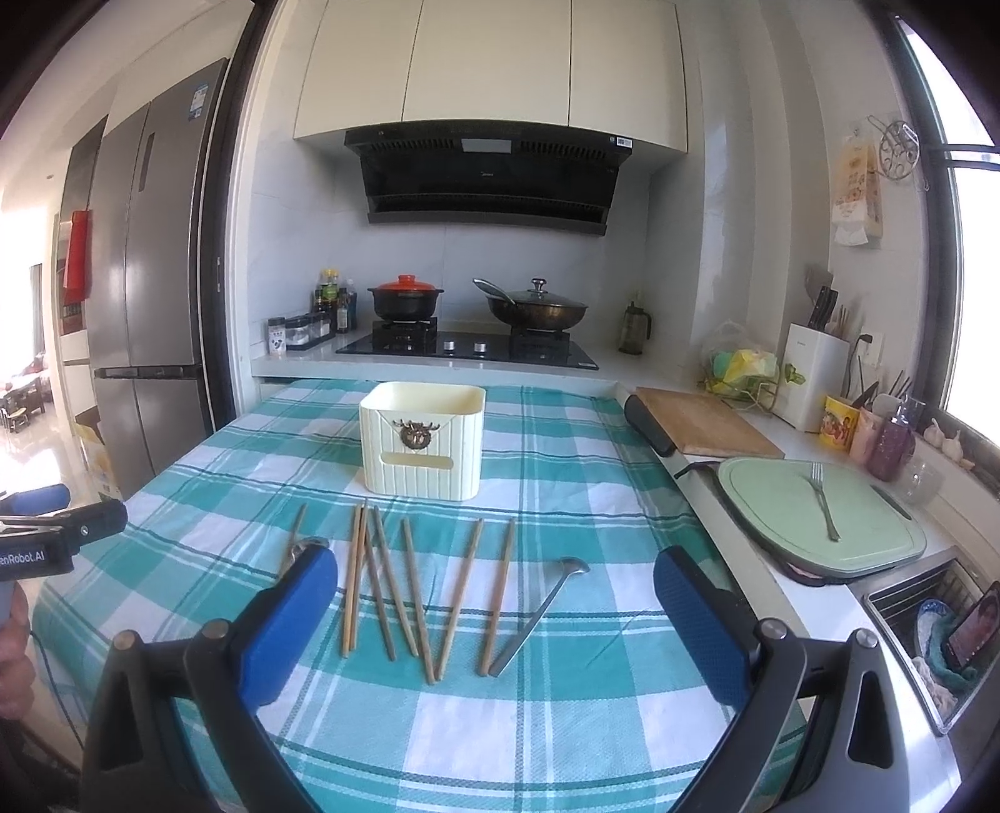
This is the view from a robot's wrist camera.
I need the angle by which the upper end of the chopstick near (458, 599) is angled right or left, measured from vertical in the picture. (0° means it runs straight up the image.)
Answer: 14° right
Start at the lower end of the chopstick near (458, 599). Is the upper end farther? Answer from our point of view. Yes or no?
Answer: yes
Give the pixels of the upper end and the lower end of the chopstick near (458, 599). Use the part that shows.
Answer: (479, 517) and (437, 679)
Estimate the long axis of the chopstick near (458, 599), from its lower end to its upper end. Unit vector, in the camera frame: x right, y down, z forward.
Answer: x=0.10, y=-0.32, z=0.94
